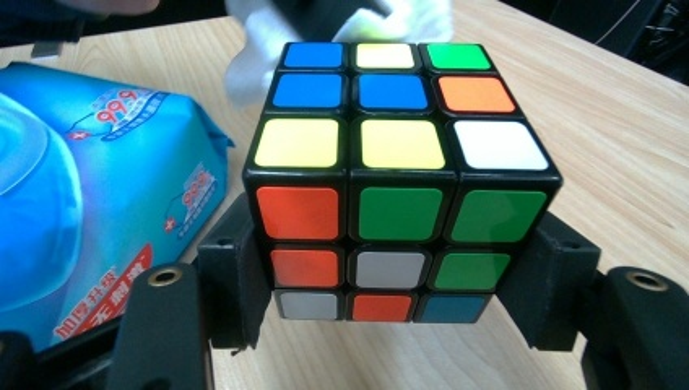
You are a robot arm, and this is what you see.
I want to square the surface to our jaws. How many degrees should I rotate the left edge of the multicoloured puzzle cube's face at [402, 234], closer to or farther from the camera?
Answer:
0 degrees
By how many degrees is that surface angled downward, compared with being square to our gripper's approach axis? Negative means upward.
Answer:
27
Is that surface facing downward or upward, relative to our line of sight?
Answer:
Down
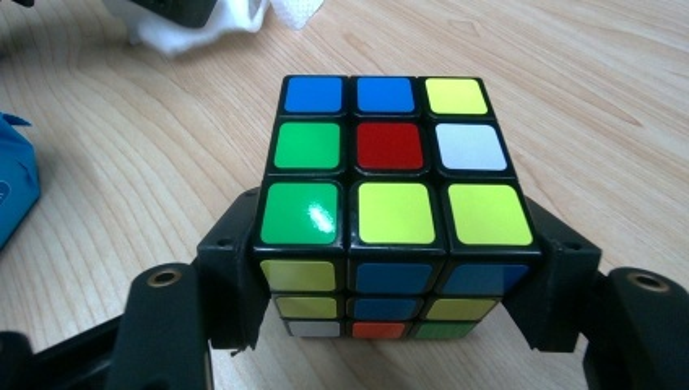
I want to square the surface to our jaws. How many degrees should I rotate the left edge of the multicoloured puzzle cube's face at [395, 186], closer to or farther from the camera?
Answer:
Turn it closer to the camera by 1 degree
